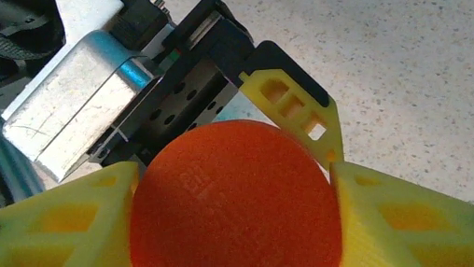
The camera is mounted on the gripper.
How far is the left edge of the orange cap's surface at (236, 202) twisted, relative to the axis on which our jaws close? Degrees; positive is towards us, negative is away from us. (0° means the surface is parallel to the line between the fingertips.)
-2
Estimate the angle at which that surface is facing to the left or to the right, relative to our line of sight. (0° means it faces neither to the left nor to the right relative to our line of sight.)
To the left by 2°
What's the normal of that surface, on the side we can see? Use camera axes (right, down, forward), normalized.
[-0.04, -0.14, -0.99]
